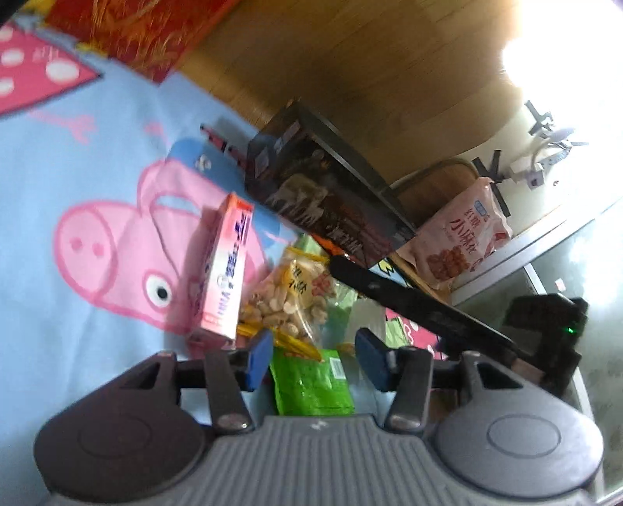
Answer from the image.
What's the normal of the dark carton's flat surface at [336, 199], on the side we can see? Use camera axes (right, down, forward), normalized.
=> [0.17, 0.71, -0.68]
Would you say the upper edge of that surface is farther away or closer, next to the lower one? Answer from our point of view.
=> Closer
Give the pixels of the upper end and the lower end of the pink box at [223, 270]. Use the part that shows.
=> [240, 194] and [211, 347]
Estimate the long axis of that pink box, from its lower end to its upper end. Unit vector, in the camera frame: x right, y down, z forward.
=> [-0.05, -0.72, 0.69]
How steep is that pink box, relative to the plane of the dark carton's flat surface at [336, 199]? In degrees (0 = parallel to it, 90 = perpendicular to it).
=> 83 deg
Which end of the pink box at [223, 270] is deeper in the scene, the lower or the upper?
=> Upper
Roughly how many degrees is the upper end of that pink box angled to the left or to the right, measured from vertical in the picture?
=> 11 deg right
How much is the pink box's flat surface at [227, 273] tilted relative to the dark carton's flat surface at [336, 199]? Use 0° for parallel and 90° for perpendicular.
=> 86 deg
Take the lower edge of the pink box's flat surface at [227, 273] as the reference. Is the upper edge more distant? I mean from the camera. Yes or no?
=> Yes
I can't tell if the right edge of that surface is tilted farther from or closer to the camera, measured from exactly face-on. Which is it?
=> Farther
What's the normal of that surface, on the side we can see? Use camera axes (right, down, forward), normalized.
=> [0.67, -0.54, -0.51]
